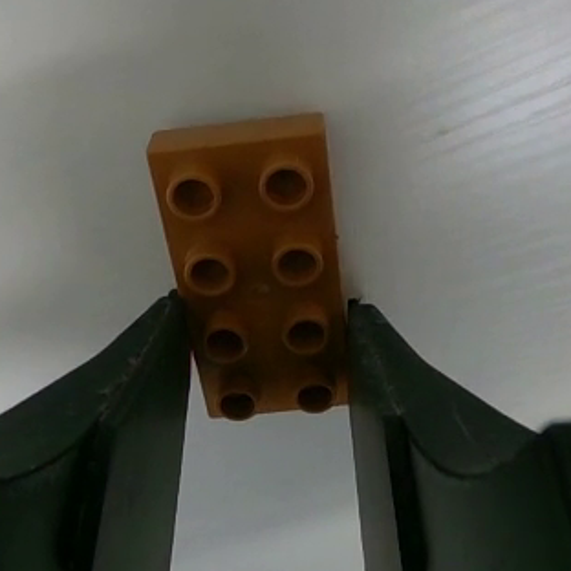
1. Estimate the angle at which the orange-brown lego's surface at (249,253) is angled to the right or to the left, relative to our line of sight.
4° left.
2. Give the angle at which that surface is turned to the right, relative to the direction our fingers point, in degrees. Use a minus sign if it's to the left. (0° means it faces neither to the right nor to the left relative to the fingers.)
0
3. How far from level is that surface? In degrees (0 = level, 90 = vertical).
2°.
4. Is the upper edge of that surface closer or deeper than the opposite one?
Closer.
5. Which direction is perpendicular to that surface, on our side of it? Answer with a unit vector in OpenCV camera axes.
[-0.01, 0.53, -0.85]
